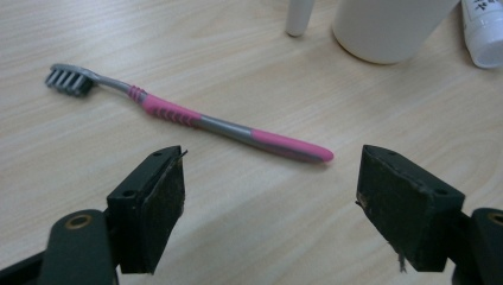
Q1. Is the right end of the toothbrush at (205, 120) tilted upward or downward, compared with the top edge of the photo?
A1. Down

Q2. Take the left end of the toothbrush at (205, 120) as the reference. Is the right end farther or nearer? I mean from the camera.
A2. Nearer

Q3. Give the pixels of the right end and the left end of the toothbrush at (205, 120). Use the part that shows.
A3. (330, 164) and (50, 65)

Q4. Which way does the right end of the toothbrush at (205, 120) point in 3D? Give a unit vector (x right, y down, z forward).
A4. [0.94, 0.33, -0.11]

